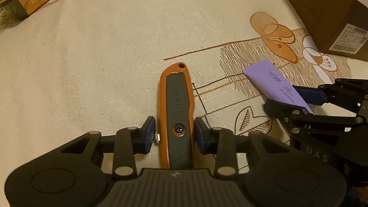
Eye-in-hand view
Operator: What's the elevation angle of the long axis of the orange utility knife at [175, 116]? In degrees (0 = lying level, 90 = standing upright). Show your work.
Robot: Ends: upper [175, 62]; lower [176, 169]
Axis, lower to upper (right, down, forward): [-0.03, -0.90, 0.44]
Up: [0.04, -0.38, -0.92]
Result: 4°
